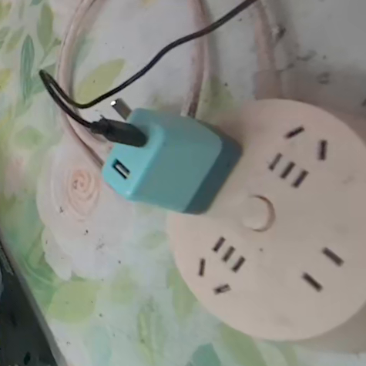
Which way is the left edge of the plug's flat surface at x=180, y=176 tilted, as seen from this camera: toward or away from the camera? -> Toward
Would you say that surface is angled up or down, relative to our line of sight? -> Down
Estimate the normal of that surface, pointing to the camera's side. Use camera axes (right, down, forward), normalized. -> [0.54, 0.52, -0.66]
